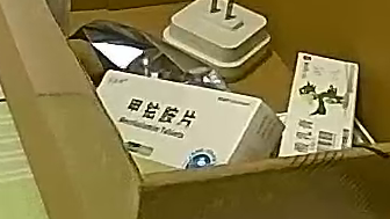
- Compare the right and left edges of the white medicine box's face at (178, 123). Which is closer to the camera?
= right
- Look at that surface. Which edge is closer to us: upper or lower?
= lower
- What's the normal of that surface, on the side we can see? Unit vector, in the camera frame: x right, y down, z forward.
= (-0.52, -0.56, -0.64)
